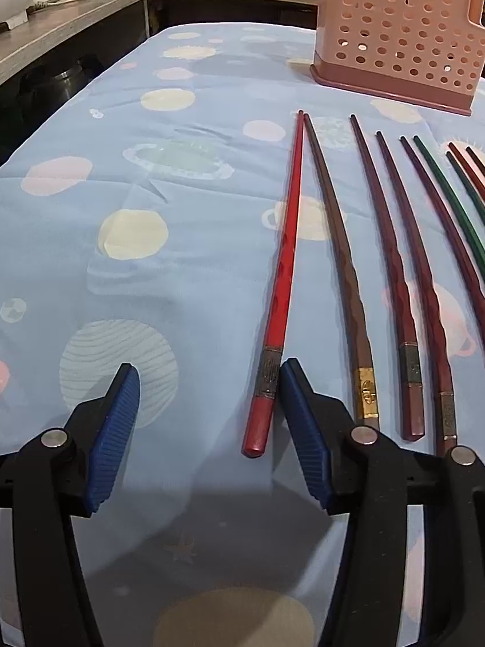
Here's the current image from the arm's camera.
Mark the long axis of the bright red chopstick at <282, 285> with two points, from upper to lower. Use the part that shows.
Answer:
<301, 111> and <251, 457>
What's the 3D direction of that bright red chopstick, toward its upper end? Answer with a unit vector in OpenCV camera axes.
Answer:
(0.19, -0.85, 0.49)
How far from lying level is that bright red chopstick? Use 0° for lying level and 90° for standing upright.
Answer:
0°.
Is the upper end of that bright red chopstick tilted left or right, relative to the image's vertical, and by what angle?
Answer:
Right by 8°.
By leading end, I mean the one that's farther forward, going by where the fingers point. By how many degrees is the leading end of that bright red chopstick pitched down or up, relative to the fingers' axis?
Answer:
Up by 38°.
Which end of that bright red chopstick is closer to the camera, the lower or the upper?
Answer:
The lower end.
